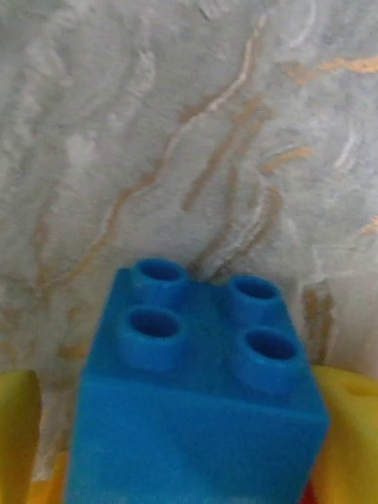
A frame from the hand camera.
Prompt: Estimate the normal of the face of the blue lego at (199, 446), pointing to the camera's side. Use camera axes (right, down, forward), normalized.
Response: x=0.03, y=0.41, z=-0.91

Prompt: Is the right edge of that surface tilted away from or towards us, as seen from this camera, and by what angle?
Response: away from us by 3°

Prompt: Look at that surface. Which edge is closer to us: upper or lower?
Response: the upper edge

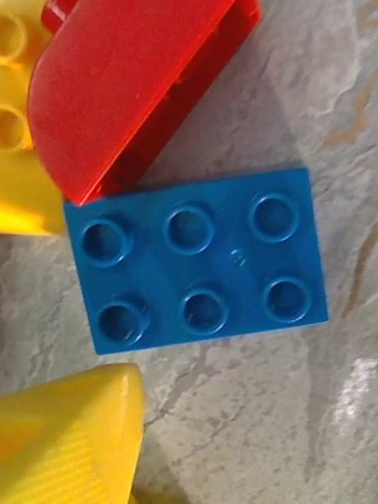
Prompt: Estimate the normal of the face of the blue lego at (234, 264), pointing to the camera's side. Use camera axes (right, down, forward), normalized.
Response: x=-0.12, y=0.25, z=-0.96

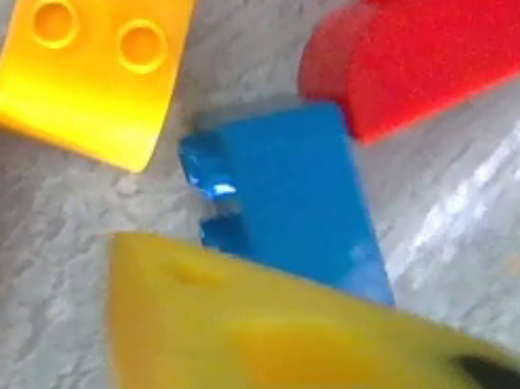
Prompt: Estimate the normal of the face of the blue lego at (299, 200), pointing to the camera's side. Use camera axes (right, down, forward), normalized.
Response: x=0.20, y=0.16, z=-0.97

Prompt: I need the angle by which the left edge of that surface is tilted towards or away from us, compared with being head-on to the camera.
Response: towards us by 14°

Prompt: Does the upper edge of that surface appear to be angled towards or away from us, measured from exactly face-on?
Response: towards us

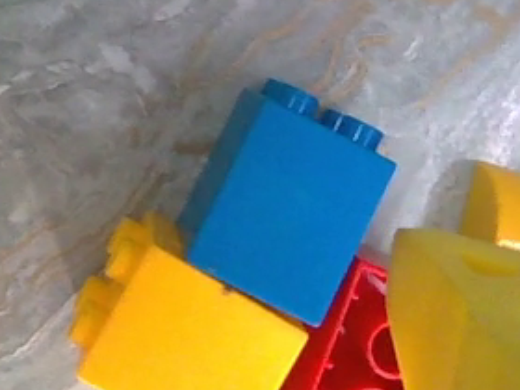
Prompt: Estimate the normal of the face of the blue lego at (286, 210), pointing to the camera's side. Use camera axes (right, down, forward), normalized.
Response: x=0.18, y=0.20, z=-0.96

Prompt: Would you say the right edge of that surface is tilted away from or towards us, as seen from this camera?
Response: away from us

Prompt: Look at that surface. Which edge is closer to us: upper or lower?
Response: the upper edge

